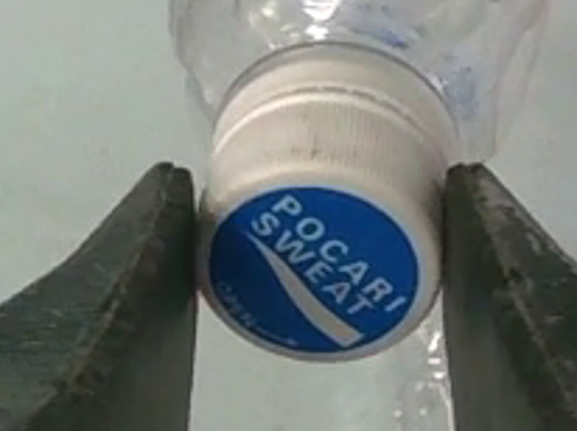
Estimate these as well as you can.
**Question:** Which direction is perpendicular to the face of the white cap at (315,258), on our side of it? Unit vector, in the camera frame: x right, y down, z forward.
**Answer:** [-0.08, 0.47, -0.88]

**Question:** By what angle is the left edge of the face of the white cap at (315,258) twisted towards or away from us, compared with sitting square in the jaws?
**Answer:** 3° away from us.

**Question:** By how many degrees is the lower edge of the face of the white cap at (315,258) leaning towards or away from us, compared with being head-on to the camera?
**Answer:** 30° away from us.

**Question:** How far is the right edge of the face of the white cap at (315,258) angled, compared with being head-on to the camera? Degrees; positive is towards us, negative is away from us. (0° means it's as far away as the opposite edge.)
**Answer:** 4

